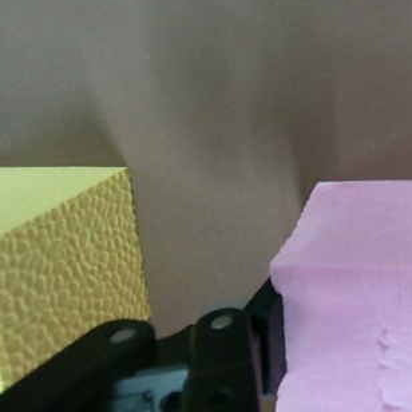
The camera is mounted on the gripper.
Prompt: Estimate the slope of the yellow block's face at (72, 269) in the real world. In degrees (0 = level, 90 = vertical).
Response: 89°

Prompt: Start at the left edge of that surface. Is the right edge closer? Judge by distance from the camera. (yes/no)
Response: no

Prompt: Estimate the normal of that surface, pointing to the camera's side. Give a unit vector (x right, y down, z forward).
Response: x=0.88, y=0.04, z=-0.47

